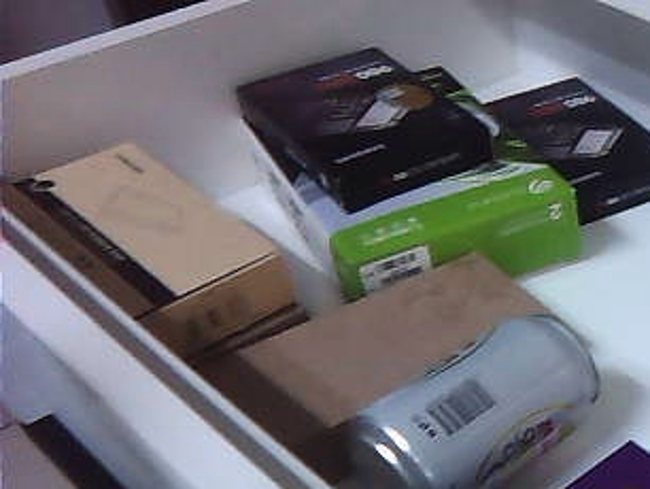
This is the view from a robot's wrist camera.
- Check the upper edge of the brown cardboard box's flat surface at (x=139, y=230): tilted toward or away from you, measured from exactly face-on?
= Away
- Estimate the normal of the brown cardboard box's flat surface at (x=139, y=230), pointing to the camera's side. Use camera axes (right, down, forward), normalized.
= (-0.22, -0.80, -0.56)
